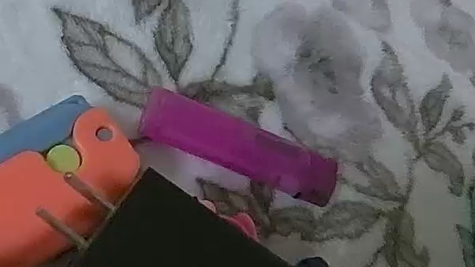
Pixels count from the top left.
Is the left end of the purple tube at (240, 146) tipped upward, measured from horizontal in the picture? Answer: yes
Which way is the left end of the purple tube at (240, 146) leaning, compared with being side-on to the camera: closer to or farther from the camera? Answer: closer
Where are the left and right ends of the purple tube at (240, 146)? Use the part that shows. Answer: (144, 107) and (334, 186)
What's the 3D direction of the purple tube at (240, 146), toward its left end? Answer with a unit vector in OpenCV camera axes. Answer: x=-0.89, y=-0.37, z=-0.27
